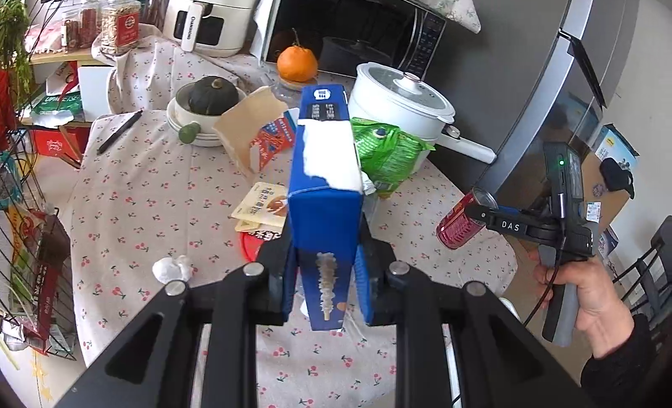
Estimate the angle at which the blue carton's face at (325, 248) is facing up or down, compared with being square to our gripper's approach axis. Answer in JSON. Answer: {"direction": "down", "degrees": 16}
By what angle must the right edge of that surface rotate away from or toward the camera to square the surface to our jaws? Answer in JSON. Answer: {"turn": "none", "degrees": 0}
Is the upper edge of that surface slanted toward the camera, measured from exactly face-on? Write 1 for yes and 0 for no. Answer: 1
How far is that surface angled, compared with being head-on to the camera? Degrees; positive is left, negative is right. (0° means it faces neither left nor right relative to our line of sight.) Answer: 0
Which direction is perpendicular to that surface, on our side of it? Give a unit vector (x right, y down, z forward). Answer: [0.04, 0.67, -0.74]
